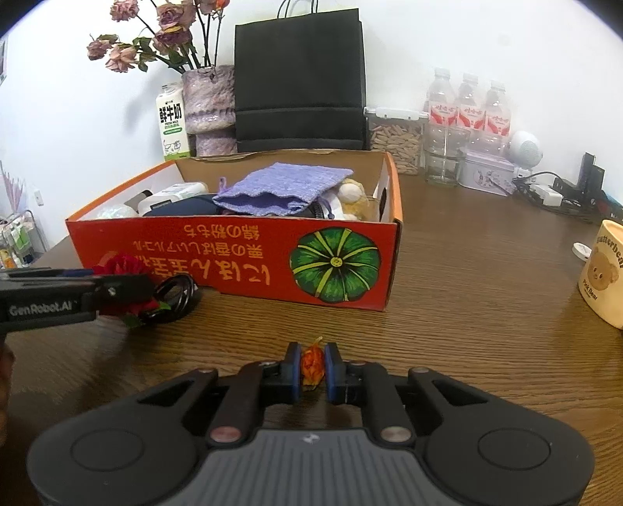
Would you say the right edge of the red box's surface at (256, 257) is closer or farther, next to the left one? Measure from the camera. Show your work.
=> Normal (right, down, forward): [-0.20, 0.54, -0.82]
Result: Closer
